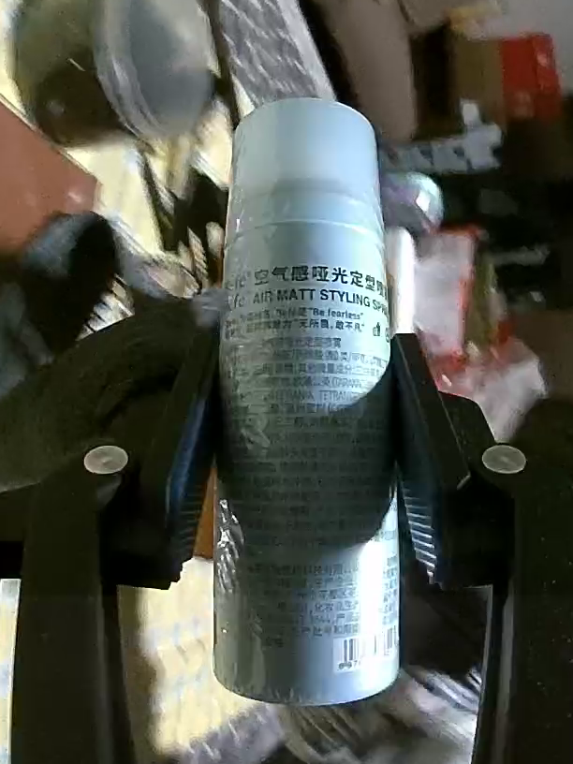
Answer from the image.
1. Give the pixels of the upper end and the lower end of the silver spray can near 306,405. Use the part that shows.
295,99 and 317,704
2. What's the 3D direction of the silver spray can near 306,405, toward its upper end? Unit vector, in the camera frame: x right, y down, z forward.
x=-0.02, y=-0.98, z=0.21
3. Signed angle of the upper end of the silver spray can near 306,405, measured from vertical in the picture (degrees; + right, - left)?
-2
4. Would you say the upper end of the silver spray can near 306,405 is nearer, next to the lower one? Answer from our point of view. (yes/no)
No
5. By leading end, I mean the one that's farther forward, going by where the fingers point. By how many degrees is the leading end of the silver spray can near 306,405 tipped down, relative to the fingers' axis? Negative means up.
-45
